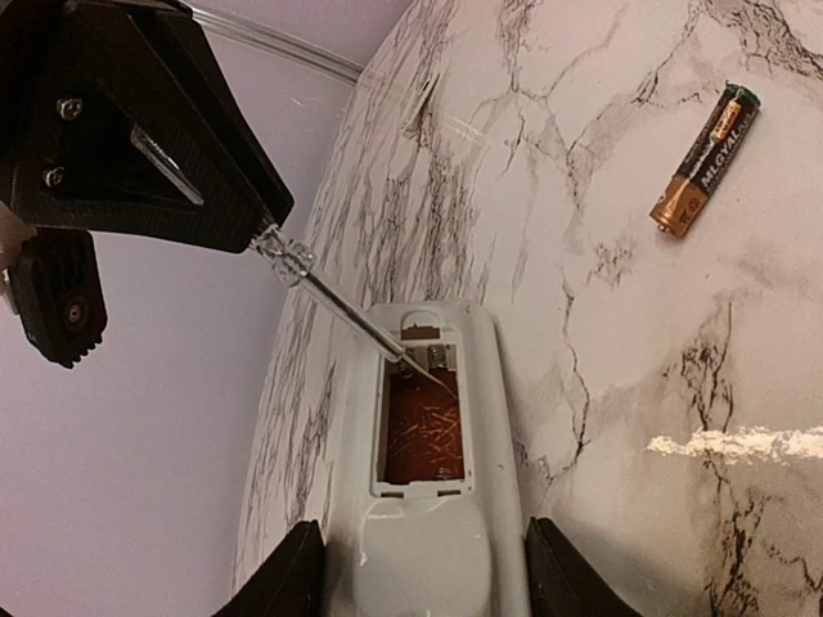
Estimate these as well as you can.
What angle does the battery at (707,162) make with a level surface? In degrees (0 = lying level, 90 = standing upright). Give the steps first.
Ends: upper (748,89); lower (663,231)
Axis, lower to upper (right, down, forward): x=0.48, y=-0.79, z=-0.38
Up: x=-0.87, y=-0.29, z=-0.41
Result: 2 degrees
